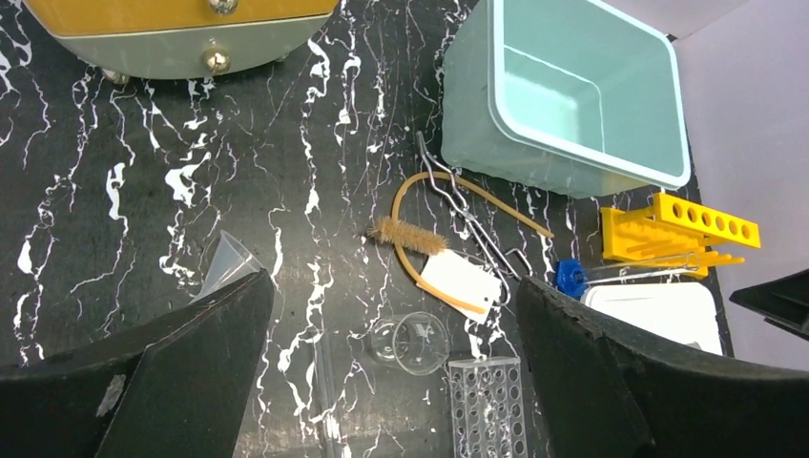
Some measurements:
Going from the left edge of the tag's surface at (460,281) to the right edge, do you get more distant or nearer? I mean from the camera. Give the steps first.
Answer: Normal (right, down, forward): (0.40, -0.21, -0.89)
Result: more distant
